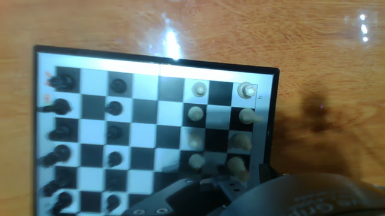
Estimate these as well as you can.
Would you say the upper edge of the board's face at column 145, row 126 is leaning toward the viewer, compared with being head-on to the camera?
yes
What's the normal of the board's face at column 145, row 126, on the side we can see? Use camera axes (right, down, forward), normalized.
(0.05, 0.12, -0.99)
